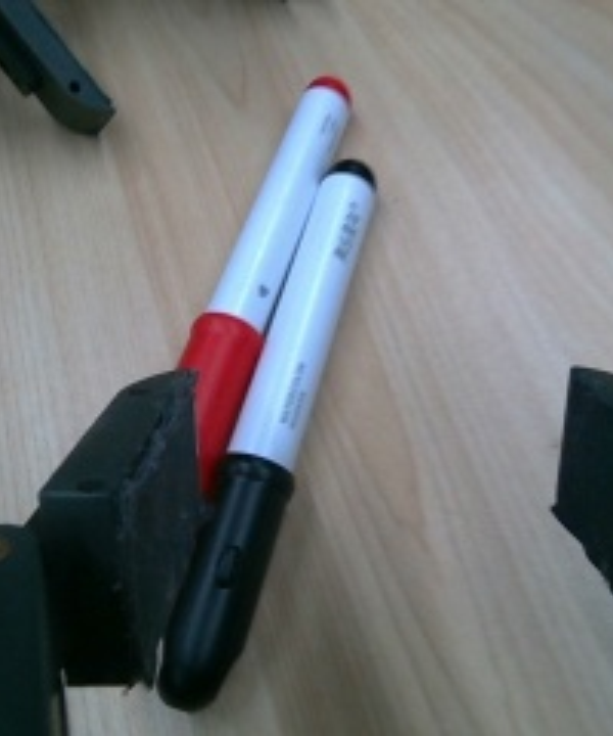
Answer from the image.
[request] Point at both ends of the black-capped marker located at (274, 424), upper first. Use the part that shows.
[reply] (355, 160) and (187, 710)
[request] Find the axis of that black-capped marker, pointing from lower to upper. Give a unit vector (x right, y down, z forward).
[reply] [0.25, -0.85, 0.46]
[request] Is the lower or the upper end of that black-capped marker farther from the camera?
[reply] upper
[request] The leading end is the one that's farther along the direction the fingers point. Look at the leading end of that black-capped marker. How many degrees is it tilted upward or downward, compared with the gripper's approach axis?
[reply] up by 44 degrees
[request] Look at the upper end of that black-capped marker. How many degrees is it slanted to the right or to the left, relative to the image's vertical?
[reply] right by 17 degrees
